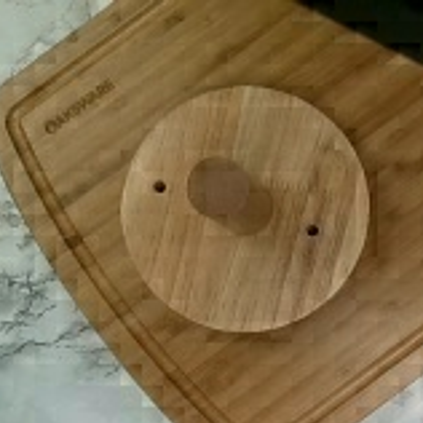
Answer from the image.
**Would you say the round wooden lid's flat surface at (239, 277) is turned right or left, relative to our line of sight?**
left

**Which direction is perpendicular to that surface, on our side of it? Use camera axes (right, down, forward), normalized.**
(-0.24, -0.15, -0.96)

